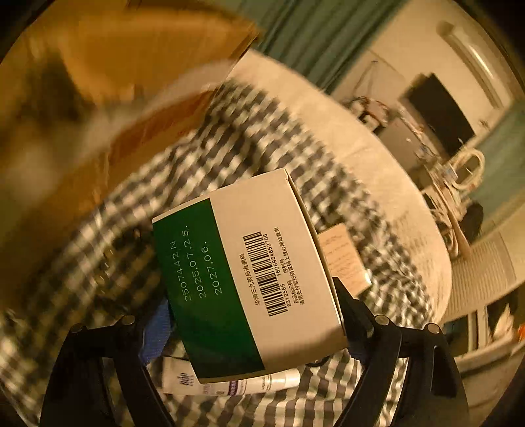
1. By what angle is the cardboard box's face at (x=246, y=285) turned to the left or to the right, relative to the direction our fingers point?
Left by 7°
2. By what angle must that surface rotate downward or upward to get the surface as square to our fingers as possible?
Turn it down by 27°
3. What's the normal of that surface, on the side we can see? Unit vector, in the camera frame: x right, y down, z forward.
x=-0.06, y=-0.25, z=-0.97
